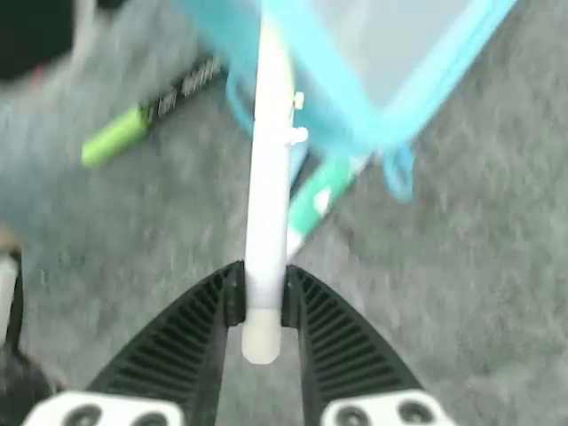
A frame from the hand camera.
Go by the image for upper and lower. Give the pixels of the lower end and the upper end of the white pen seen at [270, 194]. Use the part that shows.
[260, 364] and [280, 18]
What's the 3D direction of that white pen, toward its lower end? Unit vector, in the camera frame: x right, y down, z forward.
(-0.06, 0.99, 0.13)
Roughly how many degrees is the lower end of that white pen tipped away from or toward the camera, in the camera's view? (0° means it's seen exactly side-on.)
Away by 6 deg
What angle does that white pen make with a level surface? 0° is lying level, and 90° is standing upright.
3 deg
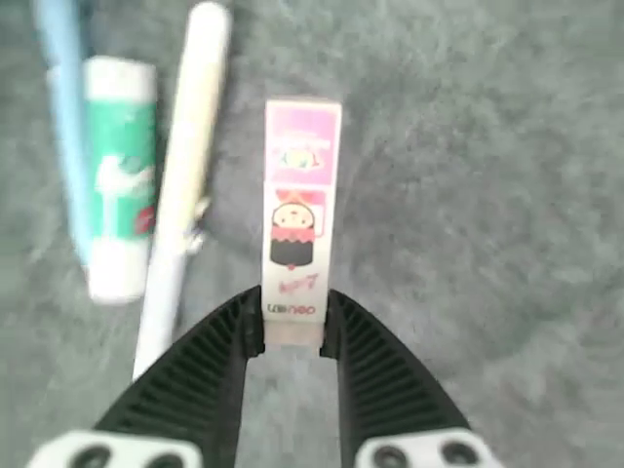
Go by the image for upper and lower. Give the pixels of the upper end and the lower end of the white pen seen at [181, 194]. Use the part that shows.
[214, 1] and [148, 381]
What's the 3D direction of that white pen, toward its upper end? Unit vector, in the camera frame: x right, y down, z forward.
(0.25, -0.93, -0.28)
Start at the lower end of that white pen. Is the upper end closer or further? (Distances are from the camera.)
Closer
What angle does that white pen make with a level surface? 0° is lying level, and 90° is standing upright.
2 deg
